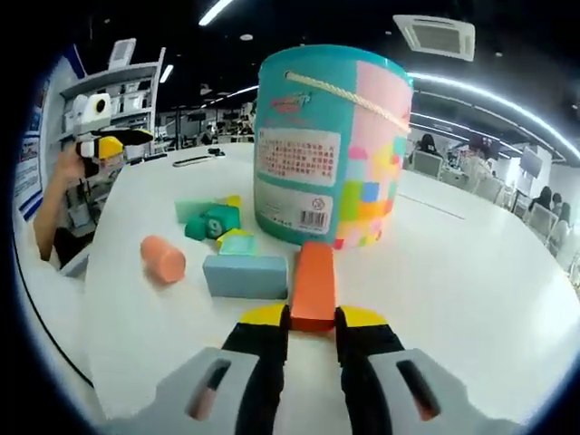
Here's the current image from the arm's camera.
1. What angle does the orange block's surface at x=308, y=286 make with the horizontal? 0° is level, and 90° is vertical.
3 degrees
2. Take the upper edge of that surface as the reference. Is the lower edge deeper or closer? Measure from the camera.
closer
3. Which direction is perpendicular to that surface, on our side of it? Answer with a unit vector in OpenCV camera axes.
x=0.10, y=-0.90, z=-0.43
